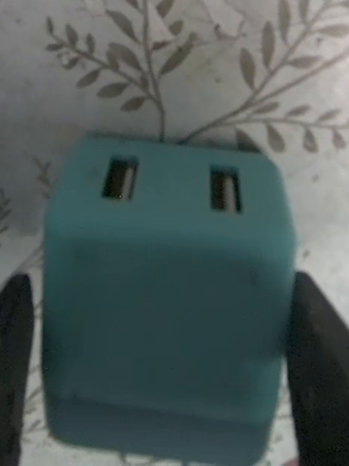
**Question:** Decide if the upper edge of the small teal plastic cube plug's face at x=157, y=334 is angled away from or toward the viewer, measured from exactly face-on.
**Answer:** Toward

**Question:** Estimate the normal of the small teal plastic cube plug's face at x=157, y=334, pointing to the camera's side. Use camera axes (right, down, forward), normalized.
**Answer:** x=-0.03, y=0.54, z=-0.84

